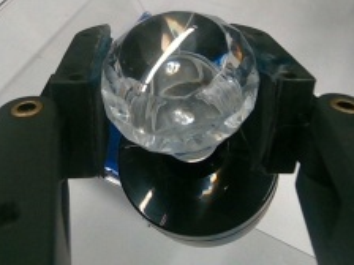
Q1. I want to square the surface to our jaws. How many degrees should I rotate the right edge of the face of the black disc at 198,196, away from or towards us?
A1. Turn it away from us by 6°.

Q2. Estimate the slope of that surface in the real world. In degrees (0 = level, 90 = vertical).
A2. 10°.

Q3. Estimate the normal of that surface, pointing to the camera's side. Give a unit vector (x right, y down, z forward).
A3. [-0.05, -0.31, -0.95]

